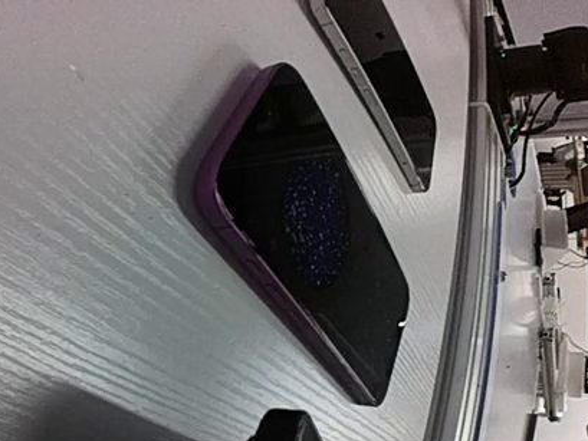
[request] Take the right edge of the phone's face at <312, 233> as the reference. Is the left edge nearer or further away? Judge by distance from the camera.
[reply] Nearer.
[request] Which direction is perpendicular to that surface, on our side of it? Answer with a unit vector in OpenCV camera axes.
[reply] [0.83, -0.09, -0.55]
